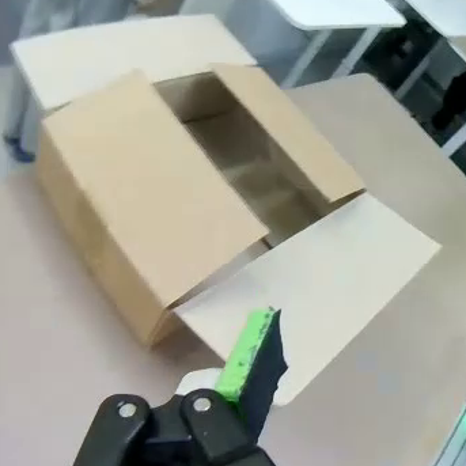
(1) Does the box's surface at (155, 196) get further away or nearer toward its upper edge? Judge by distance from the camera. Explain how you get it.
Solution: Normal (right, down, forward): x=0.11, y=-0.39, z=-0.92
Result: further away
